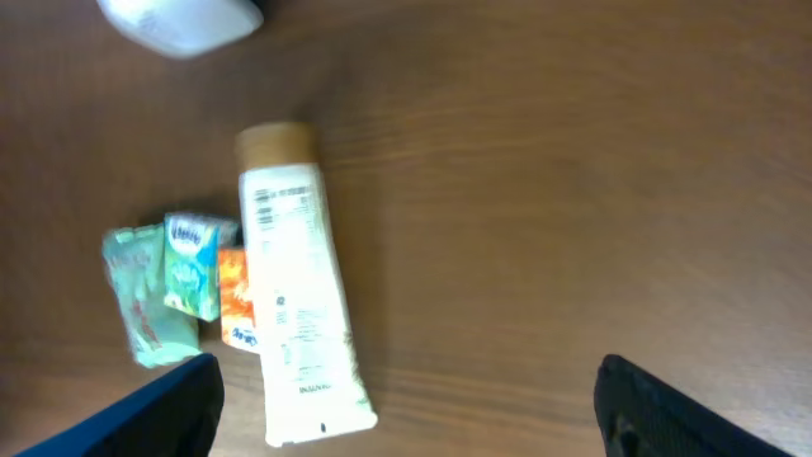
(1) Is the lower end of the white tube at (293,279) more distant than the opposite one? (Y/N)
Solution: Y
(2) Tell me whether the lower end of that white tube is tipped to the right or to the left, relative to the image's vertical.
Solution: right
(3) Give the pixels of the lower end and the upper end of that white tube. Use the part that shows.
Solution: (319,442) and (269,124)
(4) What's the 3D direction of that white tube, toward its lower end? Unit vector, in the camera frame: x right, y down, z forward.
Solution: [0.12, 0.98, 0.13]
